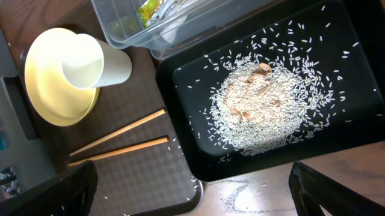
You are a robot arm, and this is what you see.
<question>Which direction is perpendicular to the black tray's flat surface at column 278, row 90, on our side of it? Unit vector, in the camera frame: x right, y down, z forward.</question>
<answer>x=-0.30, y=0.10, z=-0.95</answer>
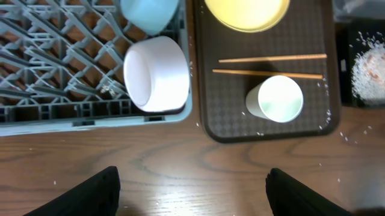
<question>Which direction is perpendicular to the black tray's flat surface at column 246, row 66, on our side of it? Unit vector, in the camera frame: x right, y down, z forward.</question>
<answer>x=0.12, y=-0.04, z=-0.99</answer>
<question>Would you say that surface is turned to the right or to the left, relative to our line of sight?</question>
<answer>To the right.</answer>
